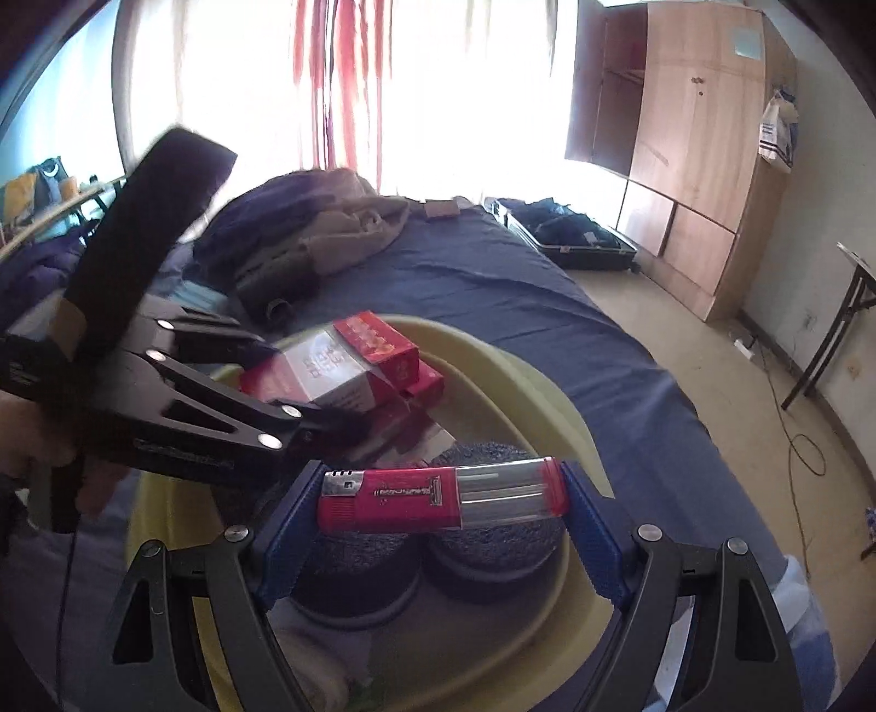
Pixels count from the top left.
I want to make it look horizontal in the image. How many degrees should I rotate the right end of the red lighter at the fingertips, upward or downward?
Turn it downward by 4 deg.
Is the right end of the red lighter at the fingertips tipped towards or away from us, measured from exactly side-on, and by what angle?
Away from us by 1 deg.
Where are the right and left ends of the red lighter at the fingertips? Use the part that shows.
x=567, y=485 and x=315, y=503
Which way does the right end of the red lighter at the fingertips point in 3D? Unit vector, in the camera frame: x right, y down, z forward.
x=1.00, y=-0.06, z=0.04
